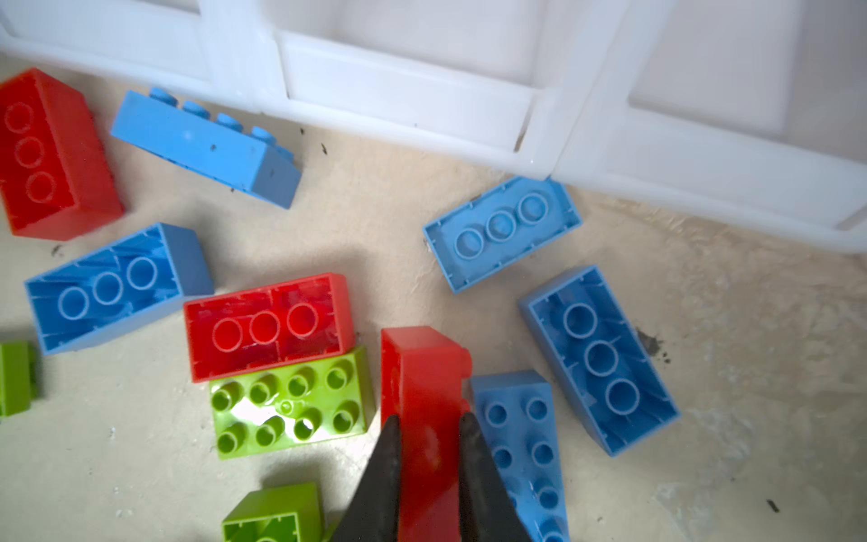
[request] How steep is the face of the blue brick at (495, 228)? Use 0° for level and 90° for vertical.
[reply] 1 deg
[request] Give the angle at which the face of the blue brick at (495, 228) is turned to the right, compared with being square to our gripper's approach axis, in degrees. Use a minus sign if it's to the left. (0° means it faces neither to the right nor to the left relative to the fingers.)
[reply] -4
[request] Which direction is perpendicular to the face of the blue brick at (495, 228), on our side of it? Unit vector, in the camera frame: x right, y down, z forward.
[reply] x=-0.03, y=-0.06, z=-1.00
